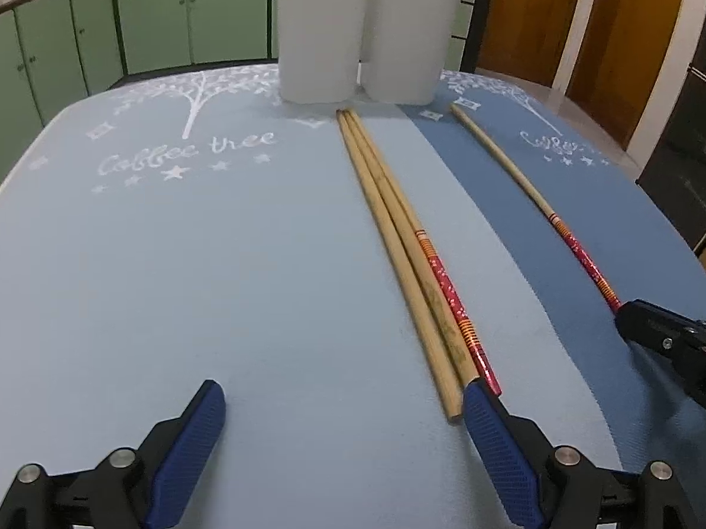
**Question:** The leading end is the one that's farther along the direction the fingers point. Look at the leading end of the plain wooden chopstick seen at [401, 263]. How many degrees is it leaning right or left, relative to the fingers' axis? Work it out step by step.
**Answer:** Ends: upper [335, 112]; lower [458, 418]
Axis, lower to upper (right, down, forward): x=-0.22, y=-0.74, z=0.64
Fingers: x=-0.04, y=-0.21, z=0.98
Result: Left by 14°.

